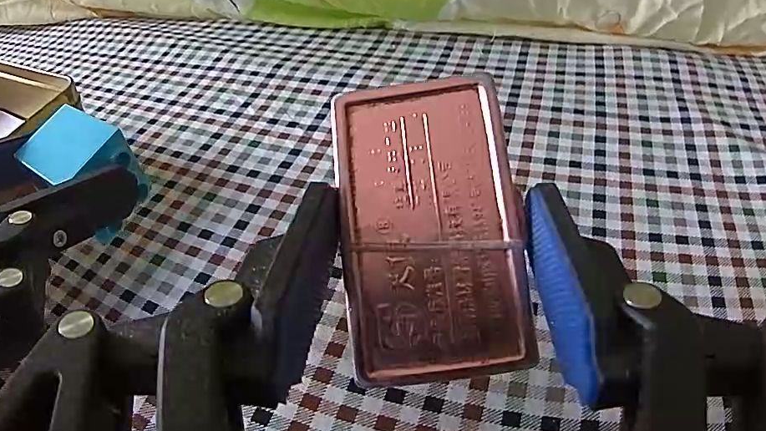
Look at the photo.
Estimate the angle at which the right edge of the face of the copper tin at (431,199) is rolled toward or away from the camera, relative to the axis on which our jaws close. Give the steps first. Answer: Normal (right, down, forward): [-0.15, -0.27, -0.95]
Line between the fingertips: [1.00, 0.01, -0.08]
Result: 4 deg toward the camera
